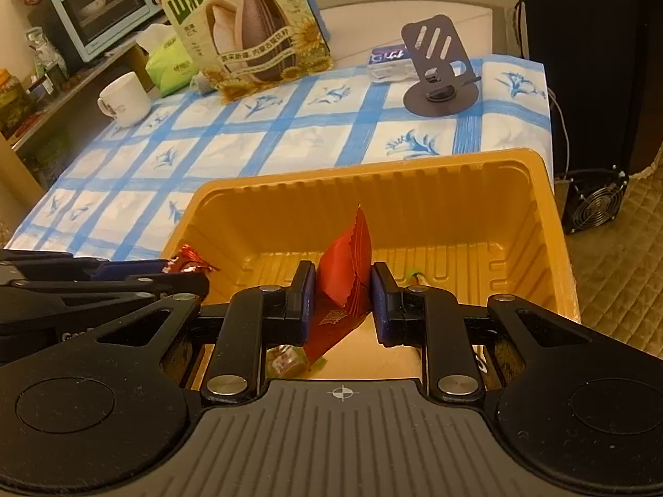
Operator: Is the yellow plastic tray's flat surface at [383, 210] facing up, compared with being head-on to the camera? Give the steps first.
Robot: Normal (right, down, forward): [-0.26, 0.61, -0.75]
Result: No.
